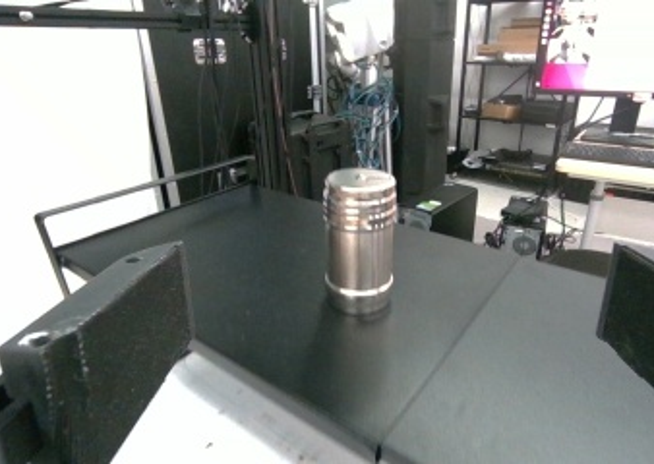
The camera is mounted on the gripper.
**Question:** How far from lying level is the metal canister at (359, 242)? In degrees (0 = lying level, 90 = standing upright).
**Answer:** 88°.

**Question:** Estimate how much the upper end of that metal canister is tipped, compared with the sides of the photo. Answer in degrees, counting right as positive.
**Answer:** 1

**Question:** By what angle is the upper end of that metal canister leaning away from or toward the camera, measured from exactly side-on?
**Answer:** Toward the camera by 26°.

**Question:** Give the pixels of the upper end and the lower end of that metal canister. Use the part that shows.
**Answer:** (361, 168) and (357, 316)

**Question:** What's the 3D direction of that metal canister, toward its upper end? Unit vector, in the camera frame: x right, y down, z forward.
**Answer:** [-0.01, -0.92, -0.40]

